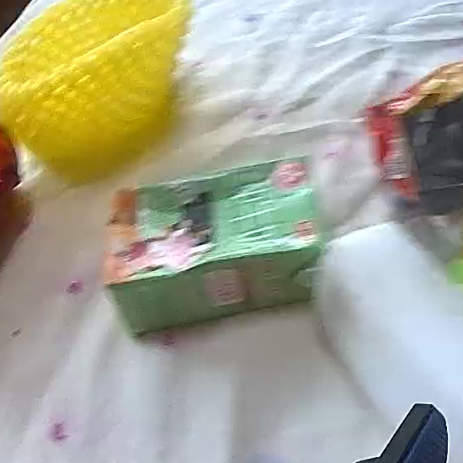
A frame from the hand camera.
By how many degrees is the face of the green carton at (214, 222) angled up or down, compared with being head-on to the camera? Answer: Up by 42 deg
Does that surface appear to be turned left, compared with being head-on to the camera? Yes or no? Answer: Yes
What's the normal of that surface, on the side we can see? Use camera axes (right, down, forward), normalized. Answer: [-0.17, -0.64, -0.75]
